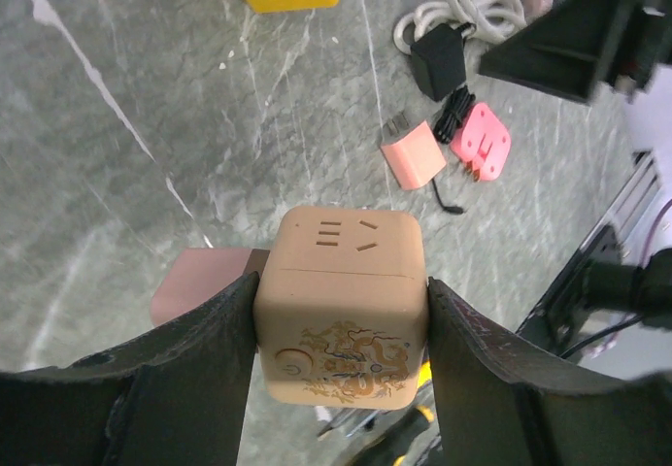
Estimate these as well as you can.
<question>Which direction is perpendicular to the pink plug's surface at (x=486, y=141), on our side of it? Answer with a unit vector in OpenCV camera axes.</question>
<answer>[0.53, 0.04, -0.85]</answer>
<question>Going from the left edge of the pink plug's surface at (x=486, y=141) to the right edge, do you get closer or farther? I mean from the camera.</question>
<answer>Farther</answer>
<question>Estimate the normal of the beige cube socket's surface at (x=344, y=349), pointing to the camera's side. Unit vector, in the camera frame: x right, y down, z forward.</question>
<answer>[-0.11, 0.48, -0.87]</answer>
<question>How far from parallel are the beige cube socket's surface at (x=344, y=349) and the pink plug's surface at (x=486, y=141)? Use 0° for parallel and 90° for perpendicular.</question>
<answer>46°</answer>
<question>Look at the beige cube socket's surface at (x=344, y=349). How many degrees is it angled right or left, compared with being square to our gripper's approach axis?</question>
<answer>3° left</answer>
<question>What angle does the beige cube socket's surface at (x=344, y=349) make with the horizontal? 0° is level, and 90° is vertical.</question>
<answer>47°</answer>
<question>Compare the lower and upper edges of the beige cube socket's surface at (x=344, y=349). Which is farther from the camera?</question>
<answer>The lower edge</answer>
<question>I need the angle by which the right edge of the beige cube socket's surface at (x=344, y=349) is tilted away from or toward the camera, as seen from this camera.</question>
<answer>7° toward the camera</answer>
